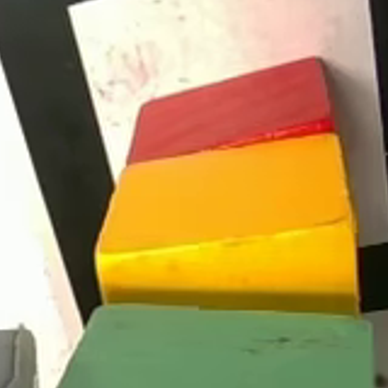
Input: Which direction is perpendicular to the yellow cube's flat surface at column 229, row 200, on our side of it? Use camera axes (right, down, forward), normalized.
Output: (-0.16, -0.91, -0.38)
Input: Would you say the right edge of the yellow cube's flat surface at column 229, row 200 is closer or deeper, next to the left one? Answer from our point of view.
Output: closer
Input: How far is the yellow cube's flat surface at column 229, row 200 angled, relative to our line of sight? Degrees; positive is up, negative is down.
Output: 67
